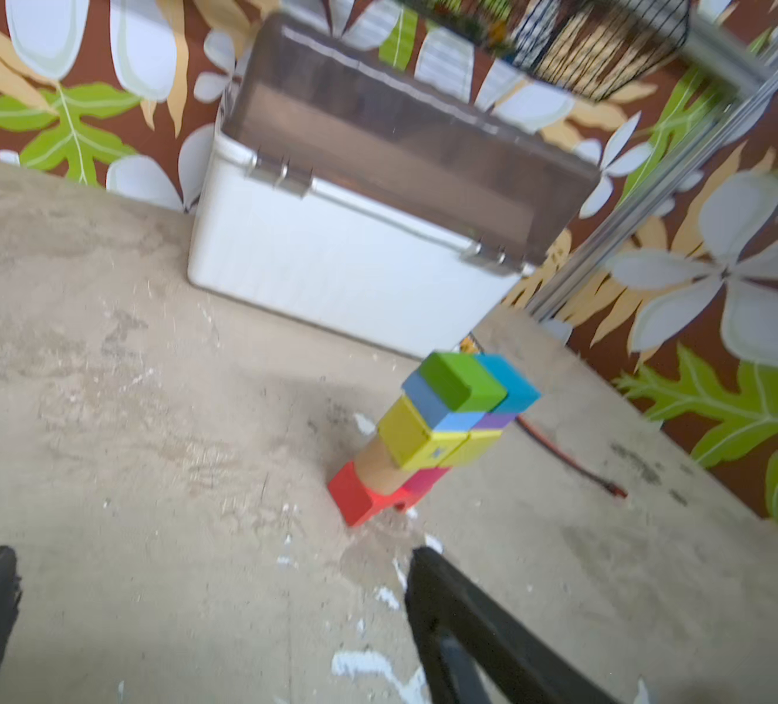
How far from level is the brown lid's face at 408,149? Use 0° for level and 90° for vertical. 88°
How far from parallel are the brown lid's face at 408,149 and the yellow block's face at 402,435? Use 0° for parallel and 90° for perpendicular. 67°
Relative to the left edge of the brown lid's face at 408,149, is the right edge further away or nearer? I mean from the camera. further away
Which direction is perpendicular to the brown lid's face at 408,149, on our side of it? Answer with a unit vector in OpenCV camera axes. x=0.29, y=0.59, z=-0.75
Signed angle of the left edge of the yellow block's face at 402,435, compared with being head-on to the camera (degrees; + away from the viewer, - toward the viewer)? 37
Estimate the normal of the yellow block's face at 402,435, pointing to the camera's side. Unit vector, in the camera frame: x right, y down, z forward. x=-0.62, y=-0.03, z=-0.78
